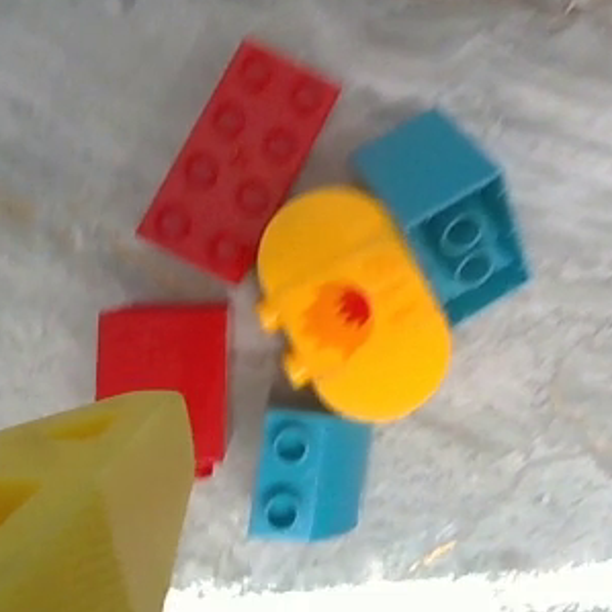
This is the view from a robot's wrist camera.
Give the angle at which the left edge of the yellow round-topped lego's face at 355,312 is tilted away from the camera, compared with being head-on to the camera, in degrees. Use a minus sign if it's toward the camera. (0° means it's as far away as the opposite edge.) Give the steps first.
Normal (right, down, forward): x=0.02, y=0.06, z=-1.00
Result: -4

